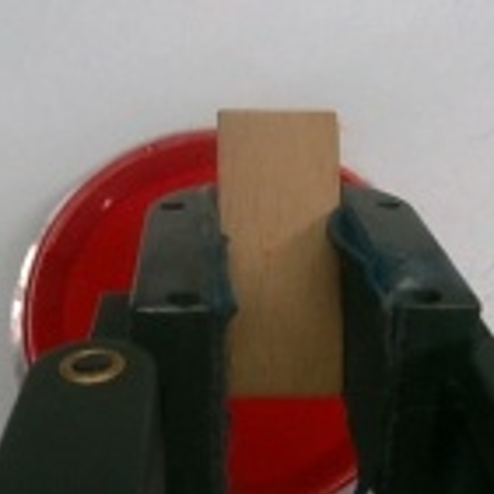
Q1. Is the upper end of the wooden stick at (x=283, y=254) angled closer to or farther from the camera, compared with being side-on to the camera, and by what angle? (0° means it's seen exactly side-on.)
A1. 1 degree farther

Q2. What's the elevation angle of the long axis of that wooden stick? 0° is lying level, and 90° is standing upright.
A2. 19 degrees

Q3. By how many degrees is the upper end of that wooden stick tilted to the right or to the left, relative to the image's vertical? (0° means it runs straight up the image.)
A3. 6 degrees left

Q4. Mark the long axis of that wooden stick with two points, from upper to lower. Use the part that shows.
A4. (x=266, y=105) and (x=299, y=400)

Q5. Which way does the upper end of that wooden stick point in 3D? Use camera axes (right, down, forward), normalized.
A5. [-0.11, -0.99, 0.03]

